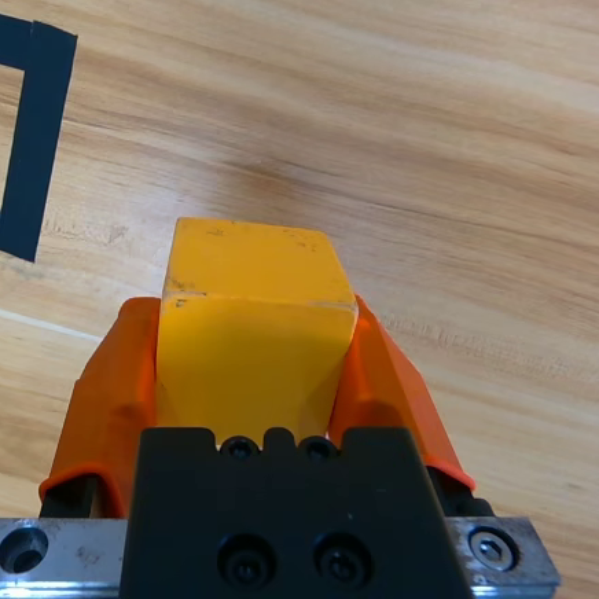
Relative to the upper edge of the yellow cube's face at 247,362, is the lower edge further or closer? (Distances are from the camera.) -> Further.
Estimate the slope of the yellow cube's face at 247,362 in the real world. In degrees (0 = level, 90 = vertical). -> 11°.
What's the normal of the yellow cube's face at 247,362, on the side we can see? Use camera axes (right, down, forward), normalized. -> [0.14, 0.46, -0.88]
